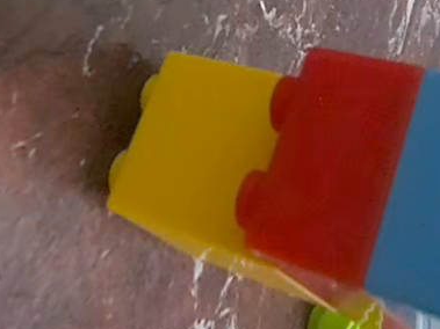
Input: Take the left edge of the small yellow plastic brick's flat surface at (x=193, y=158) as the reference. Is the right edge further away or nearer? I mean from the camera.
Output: Nearer
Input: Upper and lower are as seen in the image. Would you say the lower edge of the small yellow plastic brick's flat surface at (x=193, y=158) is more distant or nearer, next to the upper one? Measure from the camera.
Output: Nearer
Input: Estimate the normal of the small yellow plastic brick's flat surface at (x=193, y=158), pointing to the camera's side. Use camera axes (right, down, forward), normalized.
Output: [-0.62, -0.23, -0.75]
